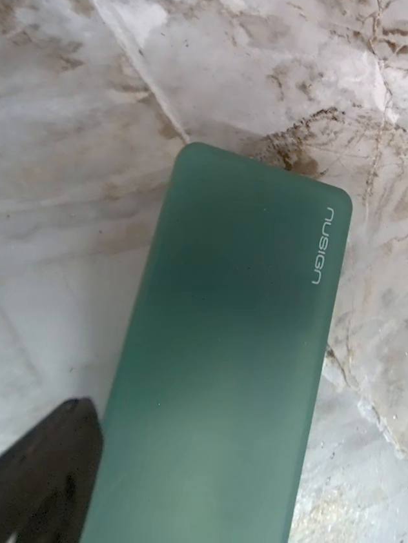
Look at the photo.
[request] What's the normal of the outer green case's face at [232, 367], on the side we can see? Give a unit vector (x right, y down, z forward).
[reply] (0.10, 0.03, -0.99)
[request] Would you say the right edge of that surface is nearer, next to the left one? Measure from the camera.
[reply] no
